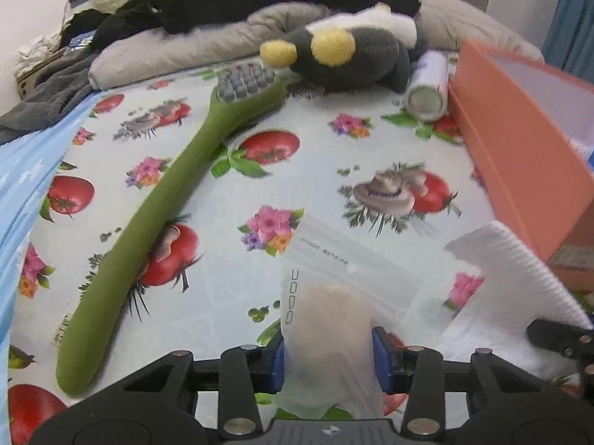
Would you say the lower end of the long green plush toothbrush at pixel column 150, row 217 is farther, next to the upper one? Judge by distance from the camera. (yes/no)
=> No
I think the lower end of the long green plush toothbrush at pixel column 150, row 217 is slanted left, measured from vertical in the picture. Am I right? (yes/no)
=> Yes
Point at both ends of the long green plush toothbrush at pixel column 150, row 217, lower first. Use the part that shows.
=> column 68, row 396 and column 275, row 62
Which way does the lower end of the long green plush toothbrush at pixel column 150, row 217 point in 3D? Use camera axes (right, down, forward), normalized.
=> [-0.25, 0.74, -0.62]
